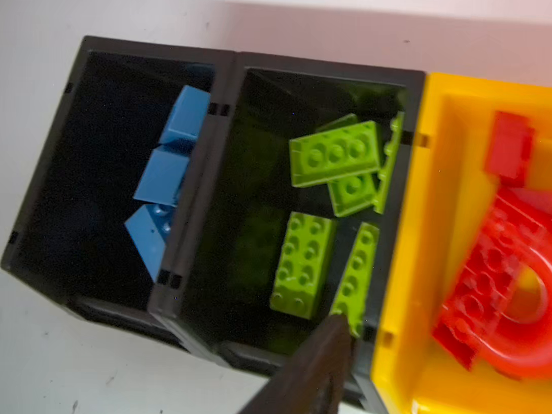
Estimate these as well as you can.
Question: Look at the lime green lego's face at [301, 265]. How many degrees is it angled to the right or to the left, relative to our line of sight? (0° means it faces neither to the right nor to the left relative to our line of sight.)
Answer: To the left by 31 degrees.

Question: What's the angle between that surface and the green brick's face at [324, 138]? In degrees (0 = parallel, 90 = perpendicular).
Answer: 10 degrees.

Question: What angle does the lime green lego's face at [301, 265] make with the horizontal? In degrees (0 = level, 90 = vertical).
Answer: 4 degrees.

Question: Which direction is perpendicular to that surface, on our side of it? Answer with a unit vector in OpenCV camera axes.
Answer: (-0.57, -0.03, -0.82)

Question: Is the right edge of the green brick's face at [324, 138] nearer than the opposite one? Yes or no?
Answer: Yes.

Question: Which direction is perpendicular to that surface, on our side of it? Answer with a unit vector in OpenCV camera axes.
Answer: (-0.62, 0.13, -0.77)

